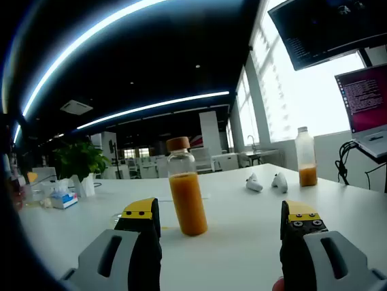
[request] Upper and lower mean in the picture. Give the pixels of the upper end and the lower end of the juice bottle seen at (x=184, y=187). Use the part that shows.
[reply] (x=177, y=137) and (x=195, y=235)
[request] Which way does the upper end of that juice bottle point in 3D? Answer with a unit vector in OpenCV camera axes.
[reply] (-0.13, -0.99, 0.10)
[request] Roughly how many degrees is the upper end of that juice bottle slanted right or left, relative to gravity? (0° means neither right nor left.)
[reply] Right by 1°.
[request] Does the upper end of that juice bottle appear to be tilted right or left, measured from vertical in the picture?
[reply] Left.
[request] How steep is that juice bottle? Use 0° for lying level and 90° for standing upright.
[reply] 86°.
